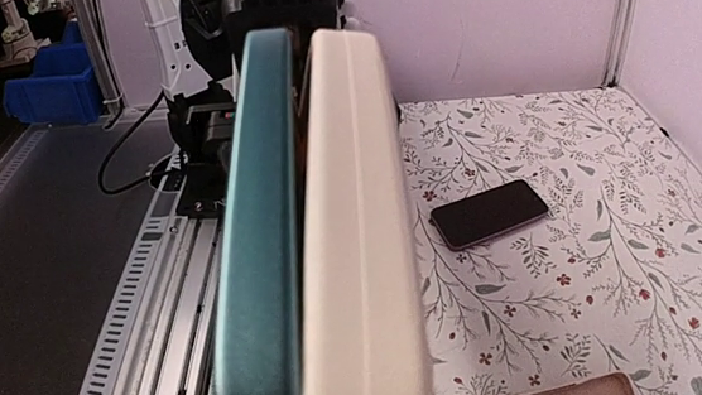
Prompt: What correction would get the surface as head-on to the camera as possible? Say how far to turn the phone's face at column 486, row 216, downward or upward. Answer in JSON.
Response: {"turn": "down", "degrees": 44}

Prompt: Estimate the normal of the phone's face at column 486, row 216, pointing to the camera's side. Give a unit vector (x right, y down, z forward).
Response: [-0.06, -0.72, -0.69]

